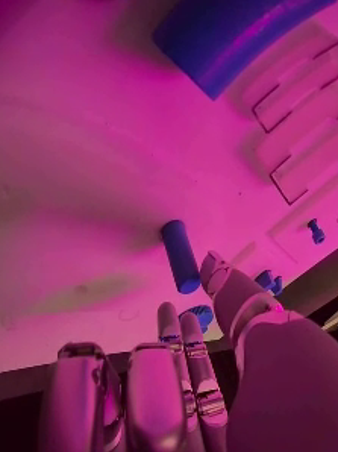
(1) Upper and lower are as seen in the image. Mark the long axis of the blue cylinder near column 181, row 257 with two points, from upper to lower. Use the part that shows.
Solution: column 171, row 221 and column 192, row 291
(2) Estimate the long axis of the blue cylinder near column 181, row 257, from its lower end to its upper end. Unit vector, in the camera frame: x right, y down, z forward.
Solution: x=-0.23, y=-0.63, z=0.74
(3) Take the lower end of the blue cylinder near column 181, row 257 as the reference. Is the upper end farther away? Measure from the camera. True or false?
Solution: True
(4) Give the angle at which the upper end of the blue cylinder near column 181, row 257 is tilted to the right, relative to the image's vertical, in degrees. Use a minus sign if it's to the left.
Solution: -17
